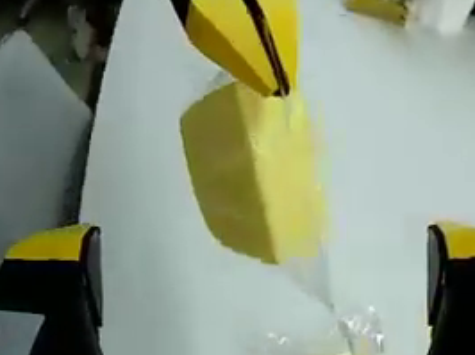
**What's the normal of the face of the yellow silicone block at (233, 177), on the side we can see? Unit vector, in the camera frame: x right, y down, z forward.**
x=-0.76, y=0.28, z=-0.59

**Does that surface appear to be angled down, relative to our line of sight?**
Yep

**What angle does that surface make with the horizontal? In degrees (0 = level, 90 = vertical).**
72°

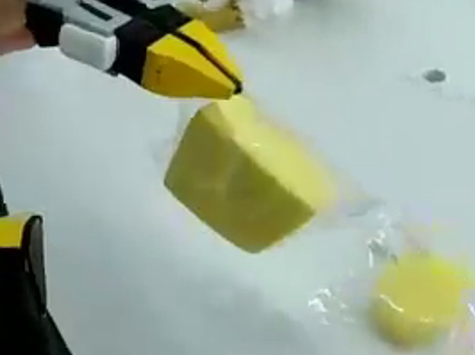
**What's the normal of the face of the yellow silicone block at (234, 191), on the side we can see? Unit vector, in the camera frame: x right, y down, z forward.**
x=-0.44, y=0.46, z=-0.77

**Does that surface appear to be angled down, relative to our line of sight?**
Yep

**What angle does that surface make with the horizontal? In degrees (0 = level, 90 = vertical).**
74°

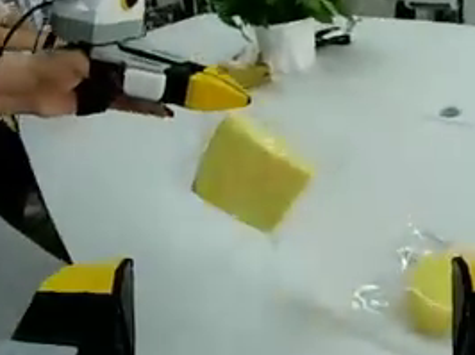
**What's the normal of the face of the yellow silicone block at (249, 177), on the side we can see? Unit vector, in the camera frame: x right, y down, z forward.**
x=-0.27, y=0.30, z=-0.92

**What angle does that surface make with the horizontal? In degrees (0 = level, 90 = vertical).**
71°

